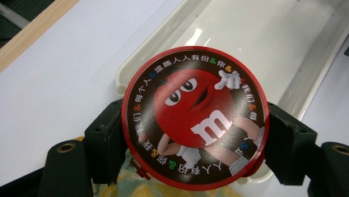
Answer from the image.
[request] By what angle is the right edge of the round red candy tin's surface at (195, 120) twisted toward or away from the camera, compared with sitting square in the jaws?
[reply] 0°
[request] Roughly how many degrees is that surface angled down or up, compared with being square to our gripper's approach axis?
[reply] 29° up
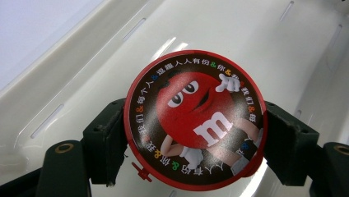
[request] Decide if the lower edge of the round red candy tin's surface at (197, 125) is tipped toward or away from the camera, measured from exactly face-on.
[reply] toward
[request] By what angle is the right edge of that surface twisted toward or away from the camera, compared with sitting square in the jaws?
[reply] 4° away
